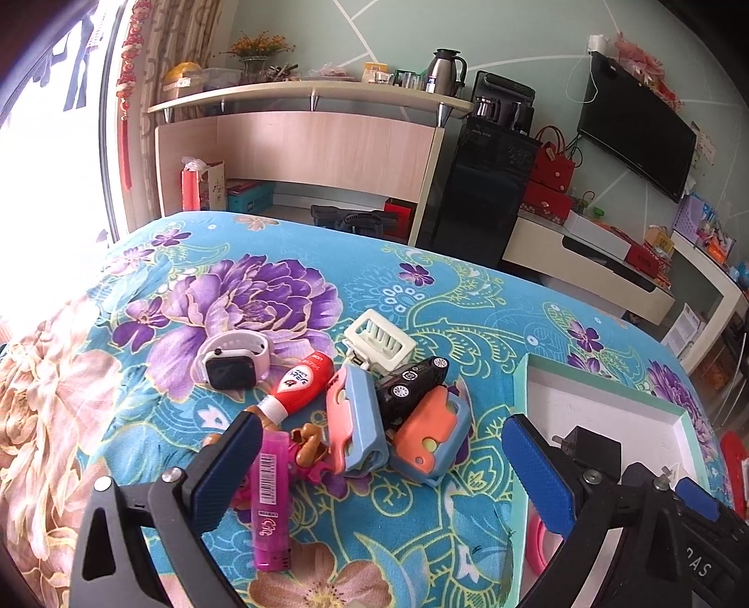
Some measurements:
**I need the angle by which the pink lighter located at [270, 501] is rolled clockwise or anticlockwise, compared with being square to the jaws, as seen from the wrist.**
0°

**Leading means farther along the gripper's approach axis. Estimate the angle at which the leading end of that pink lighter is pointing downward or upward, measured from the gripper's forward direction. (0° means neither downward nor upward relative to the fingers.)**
Upward by 54°

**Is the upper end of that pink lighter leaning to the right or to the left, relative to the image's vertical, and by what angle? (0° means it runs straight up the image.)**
To the left by 1°

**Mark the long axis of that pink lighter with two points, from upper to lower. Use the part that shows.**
[271, 430] and [274, 572]

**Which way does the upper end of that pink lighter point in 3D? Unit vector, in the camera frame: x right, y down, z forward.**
[0.01, -0.90, 0.44]

